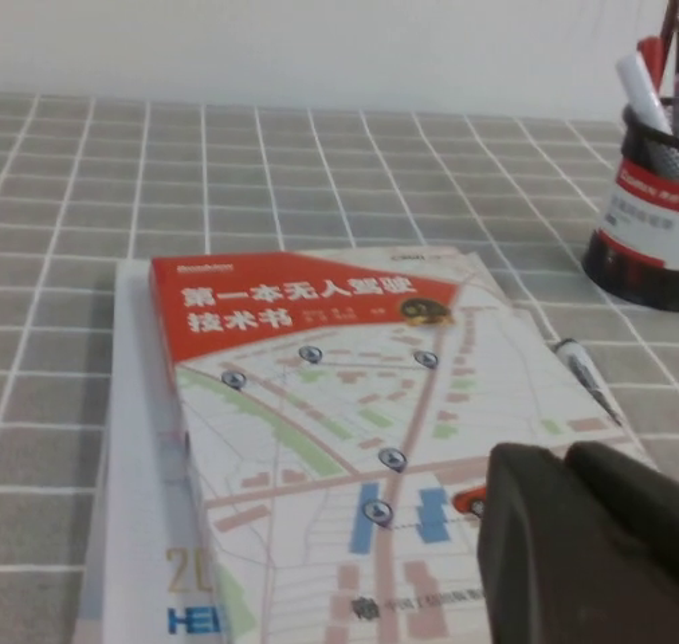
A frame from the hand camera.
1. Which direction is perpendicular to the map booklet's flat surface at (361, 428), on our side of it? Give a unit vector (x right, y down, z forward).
x=0.10, y=-0.84, z=-0.54
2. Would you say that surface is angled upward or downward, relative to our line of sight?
Upward
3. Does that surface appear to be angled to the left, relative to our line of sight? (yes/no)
No
